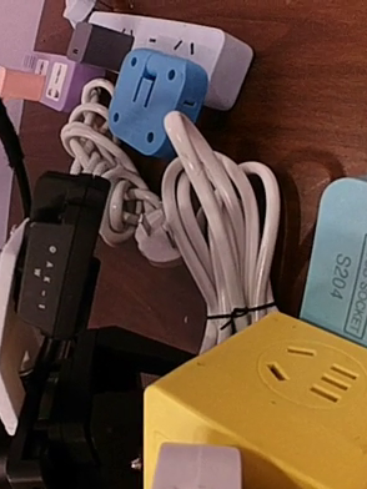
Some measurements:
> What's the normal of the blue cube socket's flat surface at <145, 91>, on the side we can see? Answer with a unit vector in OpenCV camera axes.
(-0.74, 0.00, -0.67)
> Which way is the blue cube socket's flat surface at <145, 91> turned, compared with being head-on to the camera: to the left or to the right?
To the left
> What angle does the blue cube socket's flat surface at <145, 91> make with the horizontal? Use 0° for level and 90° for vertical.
2°
